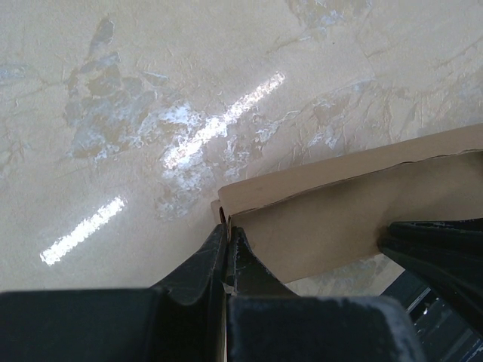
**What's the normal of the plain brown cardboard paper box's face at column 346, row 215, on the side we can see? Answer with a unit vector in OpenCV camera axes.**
x=0.15, y=-0.04, z=-0.99

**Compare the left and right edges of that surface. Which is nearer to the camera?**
The left edge.

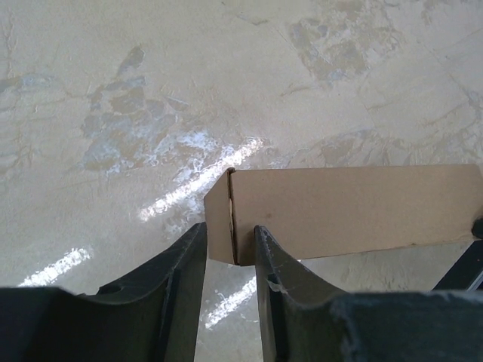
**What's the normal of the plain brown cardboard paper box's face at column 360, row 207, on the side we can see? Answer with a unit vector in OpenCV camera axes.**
x=0.22, y=-0.25, z=-0.94

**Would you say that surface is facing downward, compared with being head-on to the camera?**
No.

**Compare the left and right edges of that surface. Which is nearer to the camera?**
The left edge.

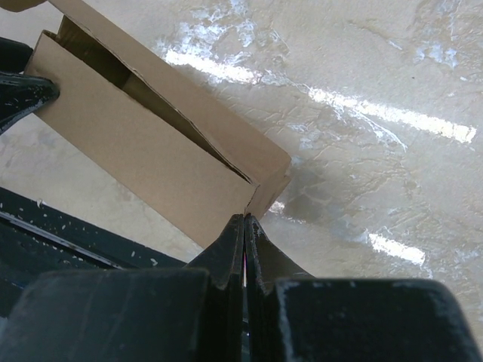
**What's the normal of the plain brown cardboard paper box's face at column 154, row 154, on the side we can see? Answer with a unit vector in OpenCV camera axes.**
x=-0.32, y=0.10, z=-0.94

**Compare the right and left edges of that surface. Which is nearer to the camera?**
The right edge.

